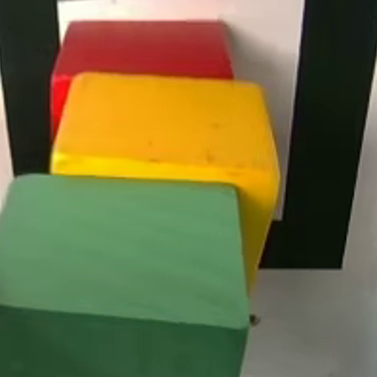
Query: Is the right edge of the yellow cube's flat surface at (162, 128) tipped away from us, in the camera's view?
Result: Yes
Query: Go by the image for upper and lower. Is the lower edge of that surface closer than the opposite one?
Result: Yes
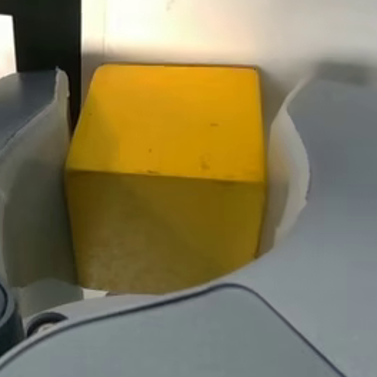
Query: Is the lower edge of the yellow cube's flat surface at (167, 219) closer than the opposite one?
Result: No
